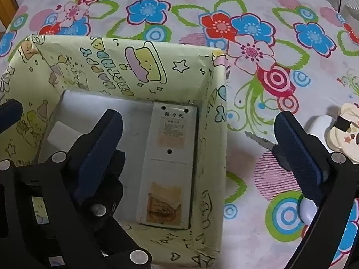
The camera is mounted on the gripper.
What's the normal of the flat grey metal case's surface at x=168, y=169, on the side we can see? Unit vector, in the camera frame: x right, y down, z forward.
[-0.04, -0.35, -0.94]
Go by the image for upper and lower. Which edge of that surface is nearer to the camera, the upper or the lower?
Lower
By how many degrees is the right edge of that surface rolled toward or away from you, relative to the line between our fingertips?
2° away
